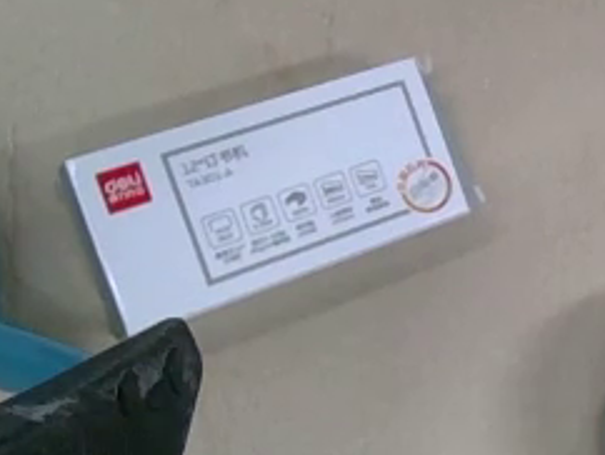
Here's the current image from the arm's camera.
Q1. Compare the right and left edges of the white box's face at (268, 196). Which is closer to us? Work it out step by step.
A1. Normal (right, down, forward): x=0.17, y=-0.09, z=-0.98
Result: Left.

